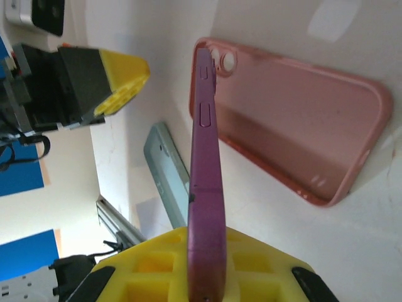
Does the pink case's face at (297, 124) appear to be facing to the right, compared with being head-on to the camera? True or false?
false
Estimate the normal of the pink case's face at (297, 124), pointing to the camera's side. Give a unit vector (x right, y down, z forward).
x=-0.81, y=0.16, z=-0.57
